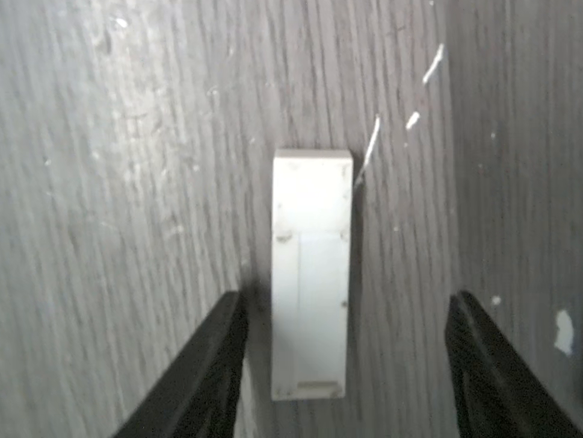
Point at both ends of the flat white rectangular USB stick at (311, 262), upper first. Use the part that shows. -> (314, 149) and (307, 400)
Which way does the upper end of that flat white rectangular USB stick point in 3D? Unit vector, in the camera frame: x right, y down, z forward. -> x=0.00, y=-0.90, z=-0.44
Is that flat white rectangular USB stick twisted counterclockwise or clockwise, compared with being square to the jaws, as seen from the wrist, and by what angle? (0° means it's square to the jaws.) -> Clockwise by 2 degrees
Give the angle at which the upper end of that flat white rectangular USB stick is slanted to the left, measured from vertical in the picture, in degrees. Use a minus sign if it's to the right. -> -1
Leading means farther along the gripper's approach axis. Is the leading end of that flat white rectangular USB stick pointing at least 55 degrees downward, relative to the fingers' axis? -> No
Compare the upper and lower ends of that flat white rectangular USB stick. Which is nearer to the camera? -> The upper end
